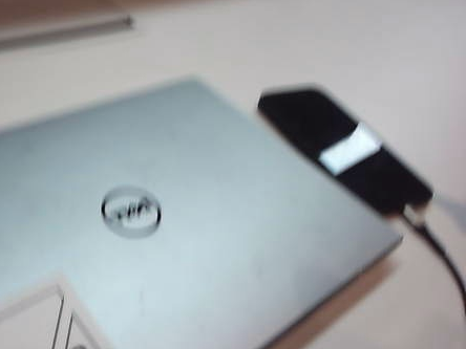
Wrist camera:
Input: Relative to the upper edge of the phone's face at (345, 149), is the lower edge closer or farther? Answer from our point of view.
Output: closer
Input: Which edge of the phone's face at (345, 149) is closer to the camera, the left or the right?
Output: left
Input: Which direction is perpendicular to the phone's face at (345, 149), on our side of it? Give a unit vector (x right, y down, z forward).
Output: [0.28, -0.72, -0.64]
